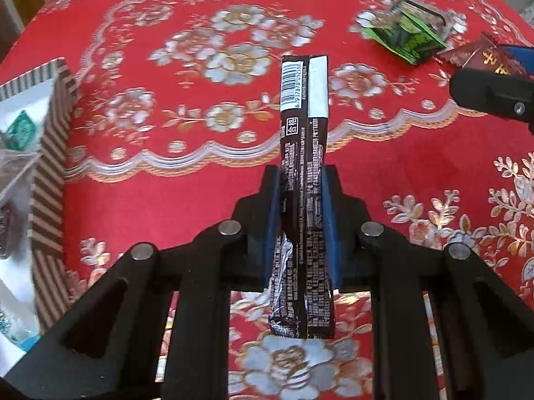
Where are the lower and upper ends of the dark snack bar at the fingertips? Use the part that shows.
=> 297,338 and 303,56
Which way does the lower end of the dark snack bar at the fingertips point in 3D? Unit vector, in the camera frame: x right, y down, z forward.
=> (-0.06, 0.98, -0.21)
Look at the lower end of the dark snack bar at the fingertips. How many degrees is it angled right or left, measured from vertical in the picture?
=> Left by 1 degree
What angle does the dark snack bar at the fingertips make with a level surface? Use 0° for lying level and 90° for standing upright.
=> 8 degrees
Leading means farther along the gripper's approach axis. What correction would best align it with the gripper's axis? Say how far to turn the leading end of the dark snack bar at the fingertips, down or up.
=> Turn it down by 43 degrees
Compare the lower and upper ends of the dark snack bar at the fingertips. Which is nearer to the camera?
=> Lower
